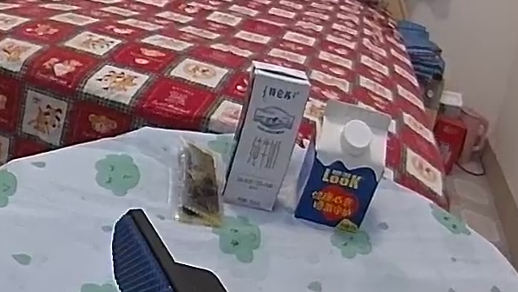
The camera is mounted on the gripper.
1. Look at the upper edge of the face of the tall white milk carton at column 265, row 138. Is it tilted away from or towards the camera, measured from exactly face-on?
towards
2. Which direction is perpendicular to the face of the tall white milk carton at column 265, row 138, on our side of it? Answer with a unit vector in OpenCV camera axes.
(0.08, 0.42, -0.91)
